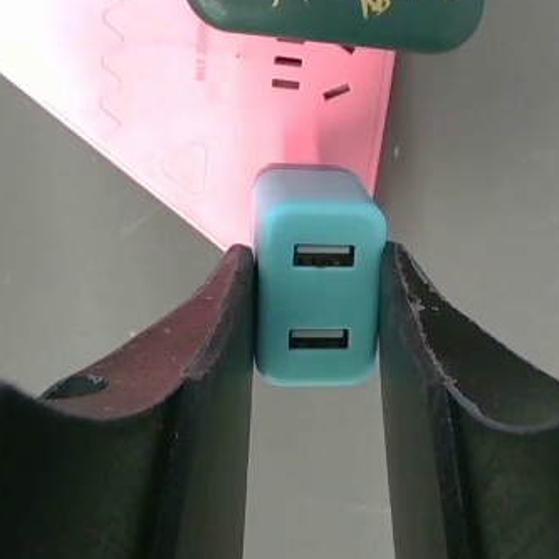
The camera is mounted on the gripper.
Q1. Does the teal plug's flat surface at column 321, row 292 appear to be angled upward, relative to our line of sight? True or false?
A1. False.

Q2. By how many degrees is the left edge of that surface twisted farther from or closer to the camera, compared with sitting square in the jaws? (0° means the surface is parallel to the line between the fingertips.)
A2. 3 degrees closer.

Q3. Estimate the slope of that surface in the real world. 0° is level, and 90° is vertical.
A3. 14 degrees.

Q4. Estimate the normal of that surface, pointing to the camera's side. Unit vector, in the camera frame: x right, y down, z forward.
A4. (-0.01, 0.36, -0.93)

